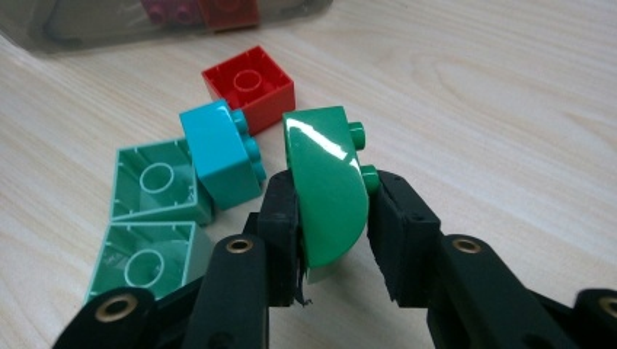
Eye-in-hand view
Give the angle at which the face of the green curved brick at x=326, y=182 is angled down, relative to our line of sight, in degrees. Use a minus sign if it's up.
-12

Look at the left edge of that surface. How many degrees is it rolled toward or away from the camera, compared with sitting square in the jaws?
3 degrees away from the camera

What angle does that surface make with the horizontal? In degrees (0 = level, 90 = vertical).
15 degrees

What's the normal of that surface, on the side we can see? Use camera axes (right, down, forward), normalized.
[-0.04, -0.24, -0.97]

